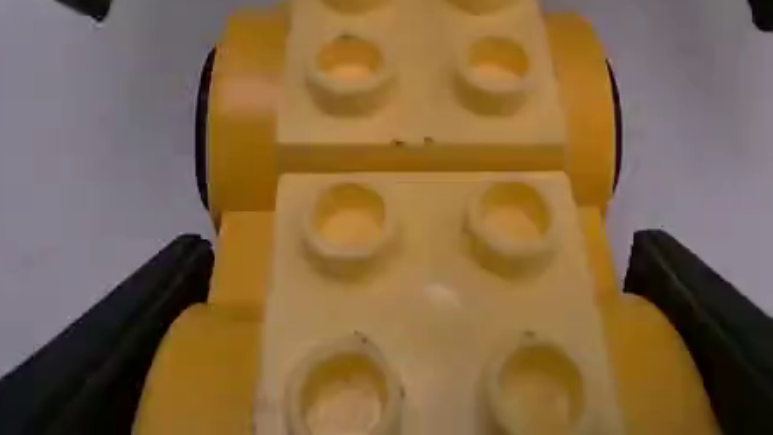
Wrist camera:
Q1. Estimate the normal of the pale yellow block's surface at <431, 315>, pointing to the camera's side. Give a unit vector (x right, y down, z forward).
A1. x=0.00, y=-0.48, z=-0.88

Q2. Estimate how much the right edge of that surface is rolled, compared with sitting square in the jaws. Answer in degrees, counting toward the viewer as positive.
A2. -3

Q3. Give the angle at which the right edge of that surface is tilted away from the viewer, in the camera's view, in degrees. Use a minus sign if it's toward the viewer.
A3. 3

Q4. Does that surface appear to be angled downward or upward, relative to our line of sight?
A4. up

